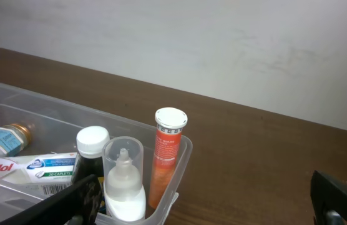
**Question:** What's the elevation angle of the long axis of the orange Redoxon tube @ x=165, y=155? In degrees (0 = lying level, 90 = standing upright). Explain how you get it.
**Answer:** Ends: lower x=154, y=208; upper x=175, y=108
Axis, upper to lower (right, down, forward): [-0.17, 0.85, 0.49]
Up: [0.12, -0.87, -0.48]
Result: 87 deg

